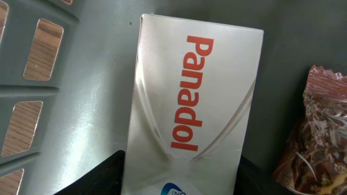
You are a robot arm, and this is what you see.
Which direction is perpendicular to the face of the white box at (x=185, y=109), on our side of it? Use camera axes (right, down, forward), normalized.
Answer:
(-0.02, 0.08, -1.00)
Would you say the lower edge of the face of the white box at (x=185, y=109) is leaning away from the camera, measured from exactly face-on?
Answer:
Yes.
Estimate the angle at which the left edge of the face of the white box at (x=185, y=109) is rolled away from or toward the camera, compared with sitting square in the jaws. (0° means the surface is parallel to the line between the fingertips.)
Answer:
0°.
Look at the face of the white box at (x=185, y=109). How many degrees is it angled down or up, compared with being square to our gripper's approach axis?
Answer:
Up by 21°.
